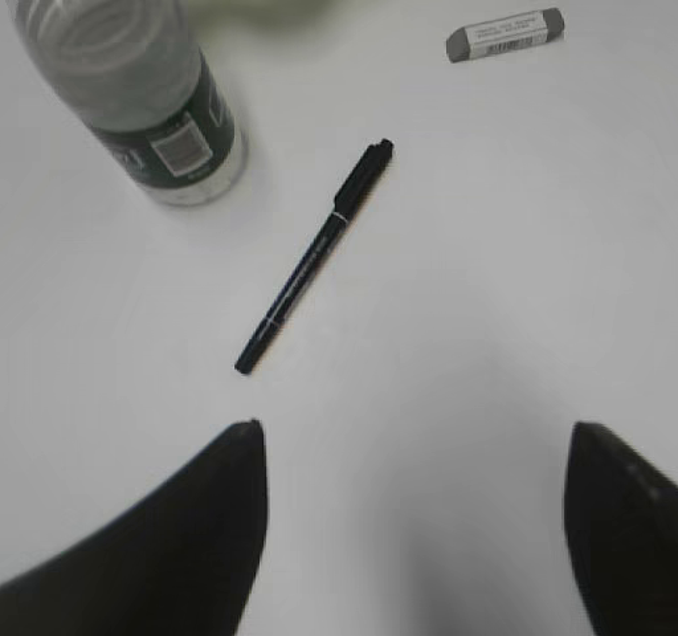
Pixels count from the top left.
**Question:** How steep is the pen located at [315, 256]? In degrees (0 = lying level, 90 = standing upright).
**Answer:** 1°

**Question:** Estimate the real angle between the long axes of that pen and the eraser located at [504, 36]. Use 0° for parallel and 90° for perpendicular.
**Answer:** 48°

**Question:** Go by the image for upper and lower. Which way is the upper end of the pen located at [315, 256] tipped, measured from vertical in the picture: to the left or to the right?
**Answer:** right

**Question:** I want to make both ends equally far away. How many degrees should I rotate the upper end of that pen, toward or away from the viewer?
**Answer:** turn it 11° toward the viewer

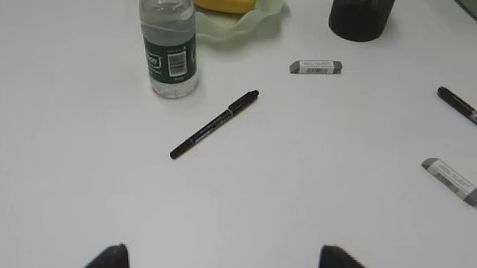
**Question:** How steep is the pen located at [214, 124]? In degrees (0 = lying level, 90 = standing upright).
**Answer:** 1°

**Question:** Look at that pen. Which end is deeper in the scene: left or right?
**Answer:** right

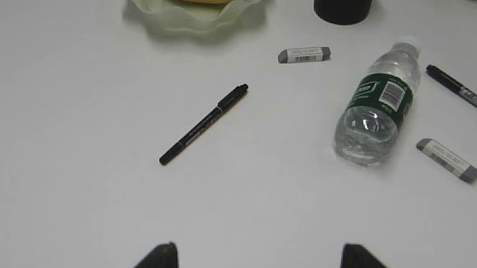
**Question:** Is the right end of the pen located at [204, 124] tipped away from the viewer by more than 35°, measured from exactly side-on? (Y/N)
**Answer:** N

